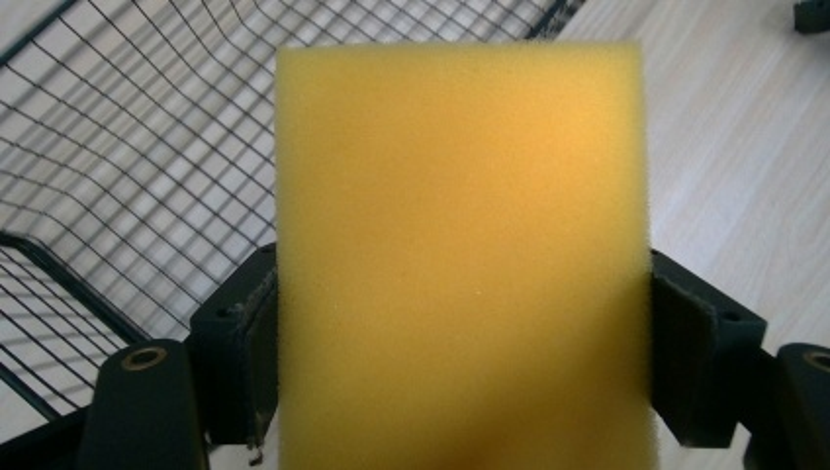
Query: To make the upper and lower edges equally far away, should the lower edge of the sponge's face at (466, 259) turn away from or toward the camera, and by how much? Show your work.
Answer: Normal (right, down, forward): (0.01, 0.00, -1.00)
Result: turn it toward the camera by 3 deg
